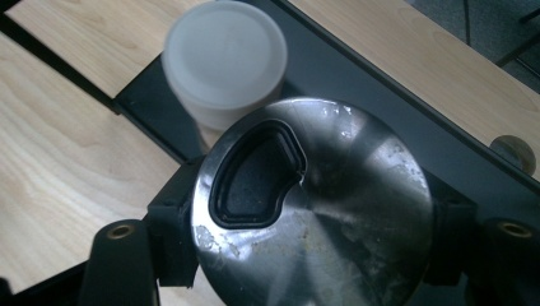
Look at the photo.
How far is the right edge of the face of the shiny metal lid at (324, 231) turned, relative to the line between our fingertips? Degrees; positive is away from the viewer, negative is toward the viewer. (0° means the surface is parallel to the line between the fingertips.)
-3

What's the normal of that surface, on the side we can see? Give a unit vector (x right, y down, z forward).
[-0.05, -0.17, -0.98]

